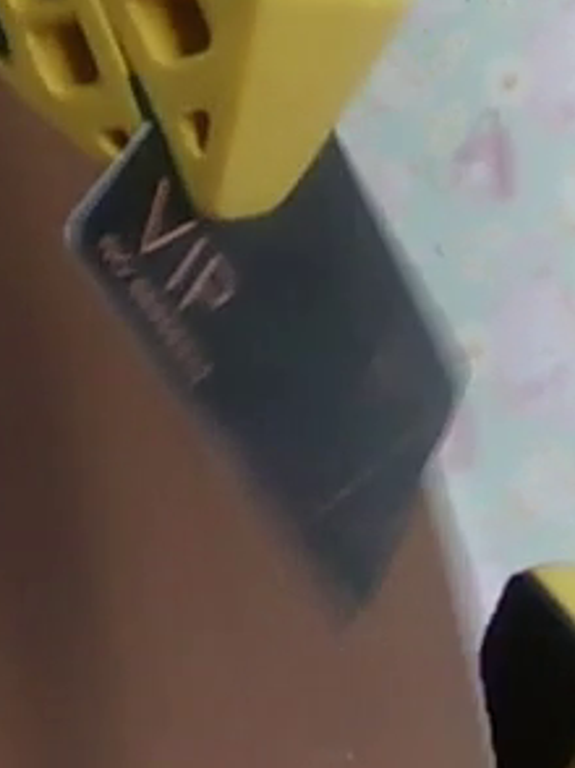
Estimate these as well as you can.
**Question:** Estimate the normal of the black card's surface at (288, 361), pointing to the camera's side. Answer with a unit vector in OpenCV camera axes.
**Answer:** (0.75, 0.05, -0.66)

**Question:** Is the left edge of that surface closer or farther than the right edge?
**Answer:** closer

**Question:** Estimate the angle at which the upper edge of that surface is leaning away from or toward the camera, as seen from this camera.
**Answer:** toward the camera by 3°

